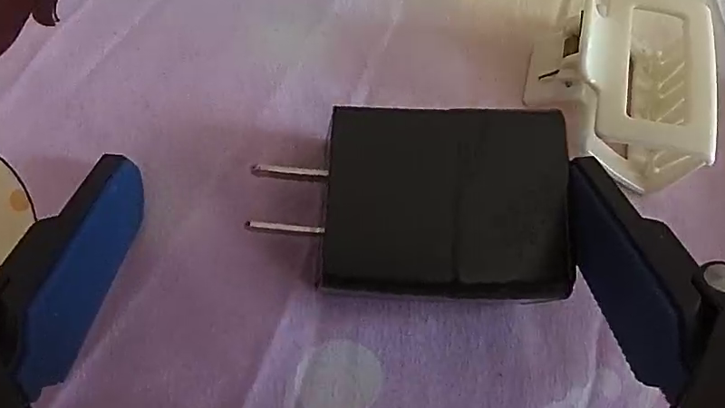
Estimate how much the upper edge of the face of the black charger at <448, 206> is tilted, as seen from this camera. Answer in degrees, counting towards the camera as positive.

-13

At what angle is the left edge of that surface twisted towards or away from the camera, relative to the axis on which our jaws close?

1° away

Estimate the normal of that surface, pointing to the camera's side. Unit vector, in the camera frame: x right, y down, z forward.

[0.02, -0.22, -0.98]

